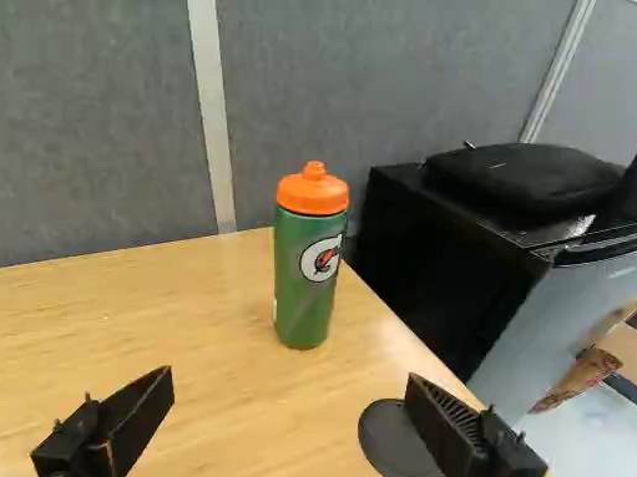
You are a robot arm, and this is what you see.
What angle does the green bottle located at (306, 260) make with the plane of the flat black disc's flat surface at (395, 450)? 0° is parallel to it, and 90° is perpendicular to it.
89°
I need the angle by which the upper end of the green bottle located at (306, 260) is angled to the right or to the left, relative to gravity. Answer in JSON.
{"direction": "right", "degrees": 1}
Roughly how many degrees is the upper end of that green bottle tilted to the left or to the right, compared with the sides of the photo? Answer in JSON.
{"direction": "right", "degrees": 6}
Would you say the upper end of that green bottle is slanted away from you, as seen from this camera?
No
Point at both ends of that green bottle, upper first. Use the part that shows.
(317, 161) and (296, 349)
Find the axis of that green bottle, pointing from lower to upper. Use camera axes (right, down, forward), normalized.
[0.11, -0.88, -0.45]
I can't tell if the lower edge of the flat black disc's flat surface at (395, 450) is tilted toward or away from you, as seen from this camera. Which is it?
Toward
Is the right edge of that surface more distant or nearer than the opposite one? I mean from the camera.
More distant
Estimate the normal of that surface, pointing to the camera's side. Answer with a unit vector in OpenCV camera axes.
[0.11, -0.88, -0.47]
